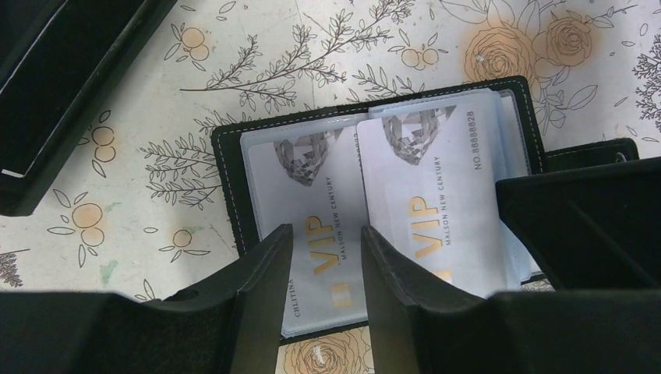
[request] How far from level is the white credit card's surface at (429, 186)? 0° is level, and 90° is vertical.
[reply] 7 degrees.
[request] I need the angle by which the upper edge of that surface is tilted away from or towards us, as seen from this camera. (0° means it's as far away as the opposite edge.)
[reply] 2 degrees towards.
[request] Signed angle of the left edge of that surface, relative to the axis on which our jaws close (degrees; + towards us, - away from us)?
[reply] 0
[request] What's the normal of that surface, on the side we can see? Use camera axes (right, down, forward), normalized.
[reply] x=-0.01, y=0.04, z=-1.00
